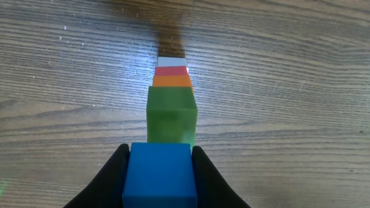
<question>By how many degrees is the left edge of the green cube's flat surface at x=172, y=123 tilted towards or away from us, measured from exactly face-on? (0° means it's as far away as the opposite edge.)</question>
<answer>Towards us by 2°</answer>
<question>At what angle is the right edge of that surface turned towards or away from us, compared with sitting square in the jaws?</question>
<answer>Away from us by 3°</answer>
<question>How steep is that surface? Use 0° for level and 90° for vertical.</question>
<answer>5°</answer>
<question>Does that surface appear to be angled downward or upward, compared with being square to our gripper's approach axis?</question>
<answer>Upward</answer>
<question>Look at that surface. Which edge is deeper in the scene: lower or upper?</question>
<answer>The lower edge</answer>
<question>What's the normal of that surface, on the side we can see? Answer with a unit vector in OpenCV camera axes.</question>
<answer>(0.09, 0.42, -0.90)</answer>
